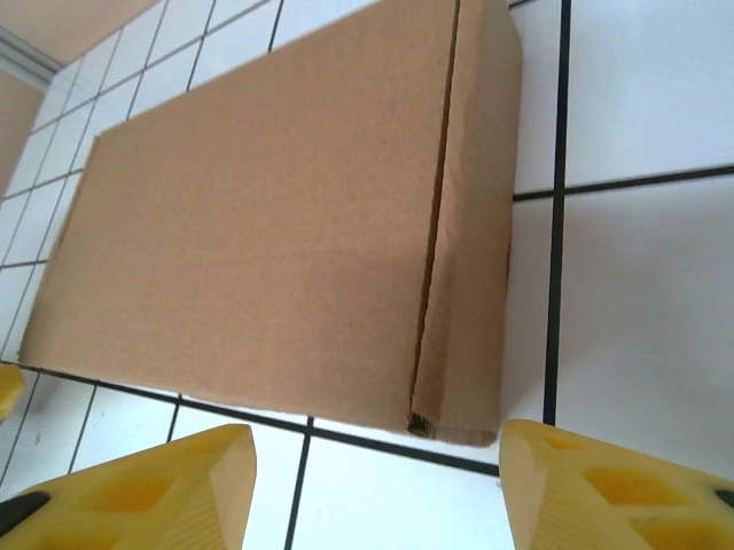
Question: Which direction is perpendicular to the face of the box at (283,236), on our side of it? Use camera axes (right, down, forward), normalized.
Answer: (-0.56, -0.30, -0.77)

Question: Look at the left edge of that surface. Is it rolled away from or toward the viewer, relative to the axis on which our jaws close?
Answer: Away.

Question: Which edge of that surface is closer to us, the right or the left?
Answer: The right edge.

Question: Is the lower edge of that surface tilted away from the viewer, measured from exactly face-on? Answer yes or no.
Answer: No.

